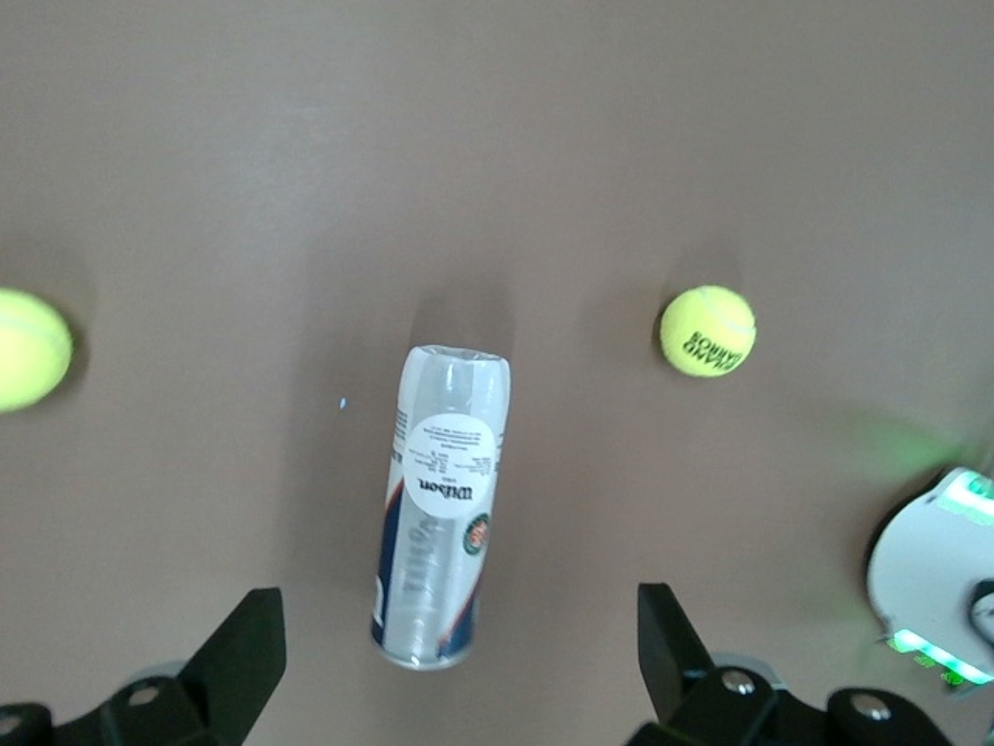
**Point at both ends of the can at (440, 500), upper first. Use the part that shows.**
(459, 347) and (418, 670)

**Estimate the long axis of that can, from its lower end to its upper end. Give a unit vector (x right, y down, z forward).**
x=0.13, y=-0.98, z=-0.13

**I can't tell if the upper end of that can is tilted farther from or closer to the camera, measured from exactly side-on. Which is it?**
Closer

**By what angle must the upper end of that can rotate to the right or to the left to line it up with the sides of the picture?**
Turn it 7° left

